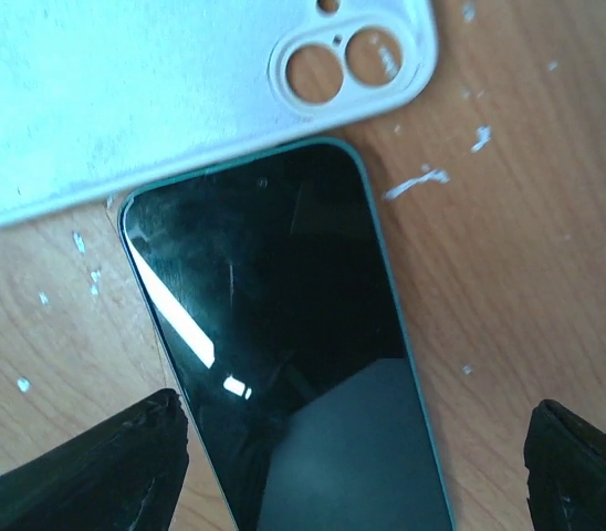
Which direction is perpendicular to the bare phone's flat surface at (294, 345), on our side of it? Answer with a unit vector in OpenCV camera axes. x=-0.05, y=0.24, z=-0.97
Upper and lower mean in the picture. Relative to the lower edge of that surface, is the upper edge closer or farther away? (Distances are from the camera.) closer
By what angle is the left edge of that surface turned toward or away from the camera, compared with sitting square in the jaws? toward by 5 degrees
